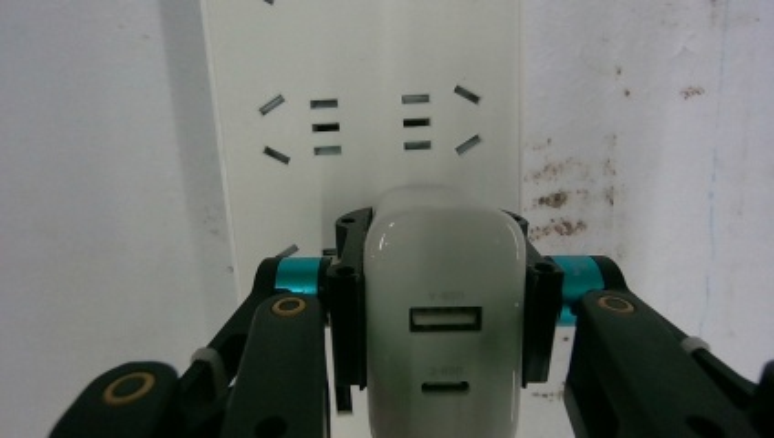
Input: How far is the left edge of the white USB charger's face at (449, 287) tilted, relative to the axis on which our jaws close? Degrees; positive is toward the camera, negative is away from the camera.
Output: 0
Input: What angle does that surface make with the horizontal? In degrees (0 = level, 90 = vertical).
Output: 1 degree
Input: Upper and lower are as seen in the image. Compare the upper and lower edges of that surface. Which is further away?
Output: lower
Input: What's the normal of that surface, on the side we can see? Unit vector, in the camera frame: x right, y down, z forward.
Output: (0.01, 0.17, -0.99)
